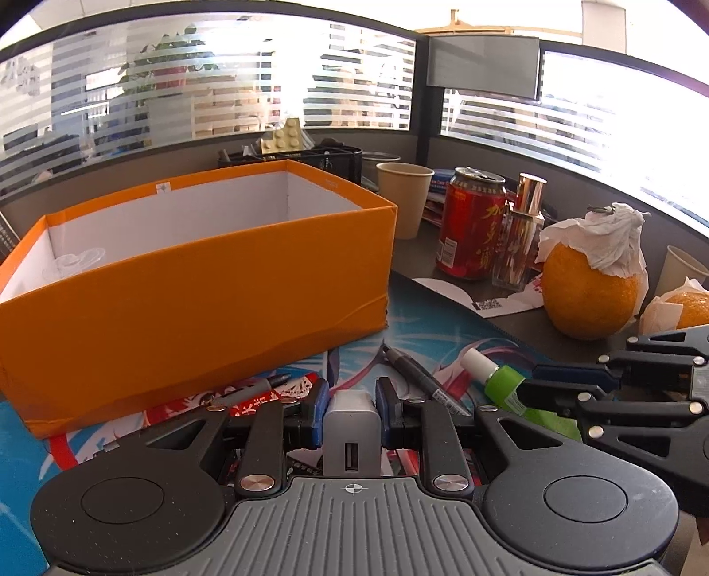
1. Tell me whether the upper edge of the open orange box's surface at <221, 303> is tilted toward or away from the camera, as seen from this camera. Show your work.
Normal (right, down, forward): (0.53, 0.45, -0.72)
Result: Toward
